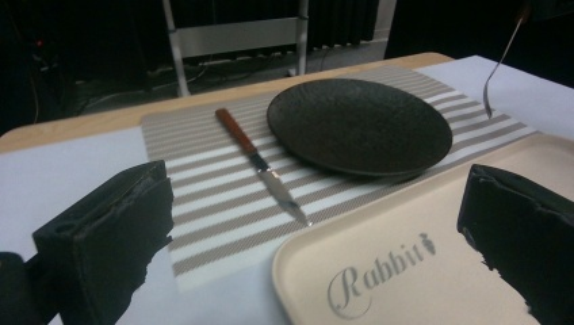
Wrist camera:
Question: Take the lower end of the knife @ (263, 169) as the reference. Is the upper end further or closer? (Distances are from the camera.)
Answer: further

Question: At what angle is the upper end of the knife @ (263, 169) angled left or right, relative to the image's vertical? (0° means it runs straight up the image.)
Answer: 36° left

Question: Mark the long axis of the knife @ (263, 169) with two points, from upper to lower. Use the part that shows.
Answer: (219, 108) and (306, 228)

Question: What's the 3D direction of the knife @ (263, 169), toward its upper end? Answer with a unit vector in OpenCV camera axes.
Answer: (-0.50, -0.61, 0.62)

